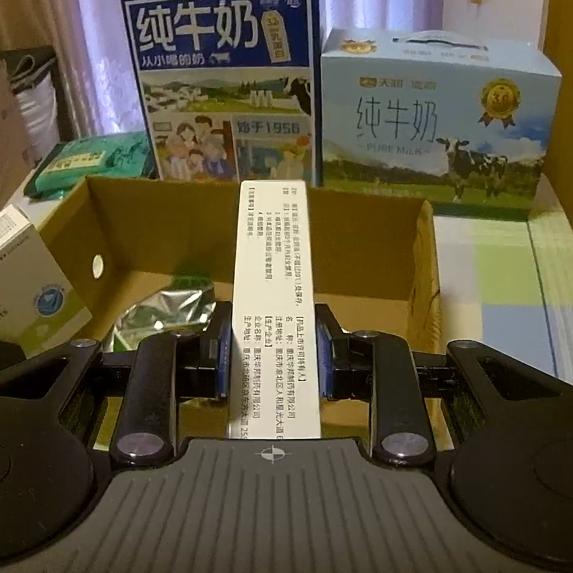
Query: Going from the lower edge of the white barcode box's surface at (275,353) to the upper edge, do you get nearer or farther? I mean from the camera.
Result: farther
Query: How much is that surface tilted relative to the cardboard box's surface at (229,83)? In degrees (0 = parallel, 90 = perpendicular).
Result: 78 degrees
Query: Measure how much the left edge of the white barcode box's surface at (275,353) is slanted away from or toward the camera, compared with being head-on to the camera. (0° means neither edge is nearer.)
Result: toward by 1 degree
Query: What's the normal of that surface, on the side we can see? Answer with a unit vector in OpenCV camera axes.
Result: x=0.03, y=-0.50, z=-0.86
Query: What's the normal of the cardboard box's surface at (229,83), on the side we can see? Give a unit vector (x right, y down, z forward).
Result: x=-0.17, y=0.72, z=-0.67
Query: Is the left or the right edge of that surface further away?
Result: left
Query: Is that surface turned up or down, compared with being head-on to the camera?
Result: down
